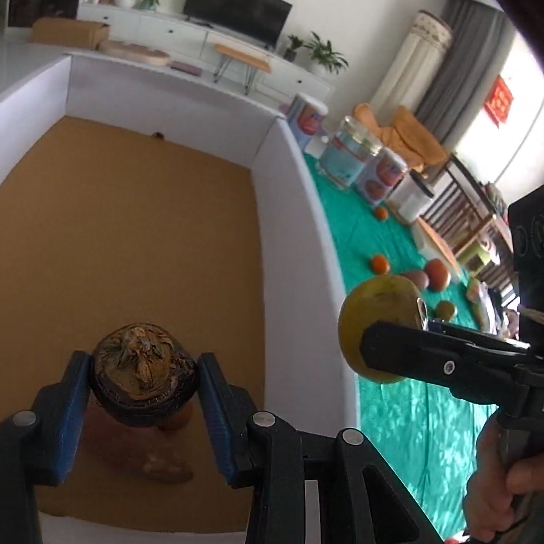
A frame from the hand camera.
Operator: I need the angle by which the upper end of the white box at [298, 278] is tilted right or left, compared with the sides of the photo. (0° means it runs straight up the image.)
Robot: left by 7 deg
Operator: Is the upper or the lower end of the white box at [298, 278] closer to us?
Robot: lower
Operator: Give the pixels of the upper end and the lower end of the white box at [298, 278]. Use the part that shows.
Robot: [265, 121] and [303, 438]
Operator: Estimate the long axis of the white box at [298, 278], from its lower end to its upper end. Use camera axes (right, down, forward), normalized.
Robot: [-0.06, -0.80, 0.59]
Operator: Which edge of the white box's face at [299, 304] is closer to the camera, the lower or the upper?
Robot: lower
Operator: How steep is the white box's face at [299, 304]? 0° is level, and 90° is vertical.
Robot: 88 deg
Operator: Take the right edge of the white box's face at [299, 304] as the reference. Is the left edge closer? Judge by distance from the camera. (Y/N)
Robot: N
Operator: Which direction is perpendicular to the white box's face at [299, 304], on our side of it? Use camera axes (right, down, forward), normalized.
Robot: [-0.86, -0.27, -0.44]
